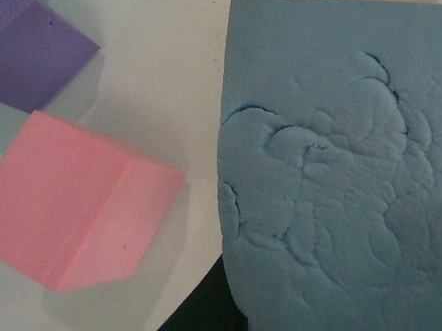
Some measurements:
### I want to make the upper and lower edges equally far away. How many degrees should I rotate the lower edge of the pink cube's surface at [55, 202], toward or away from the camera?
turn it 9° away from the camera

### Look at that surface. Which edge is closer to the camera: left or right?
right

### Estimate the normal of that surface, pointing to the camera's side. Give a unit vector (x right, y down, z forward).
[-0.29, -0.17, -0.94]

